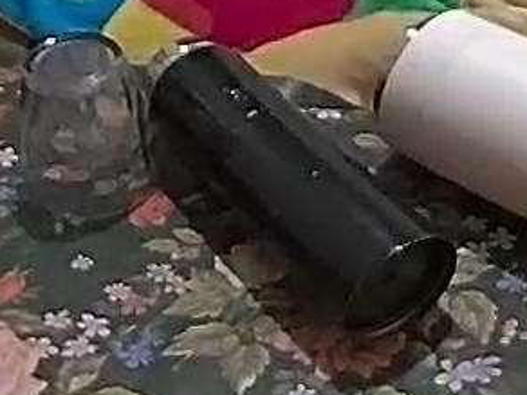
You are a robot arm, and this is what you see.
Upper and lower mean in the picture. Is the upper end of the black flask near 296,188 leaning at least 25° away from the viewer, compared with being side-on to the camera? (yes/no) Yes.
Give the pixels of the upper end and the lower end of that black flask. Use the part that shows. 171,57 and 424,315
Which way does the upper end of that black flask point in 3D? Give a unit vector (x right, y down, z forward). (-0.52, -0.59, 0.62)
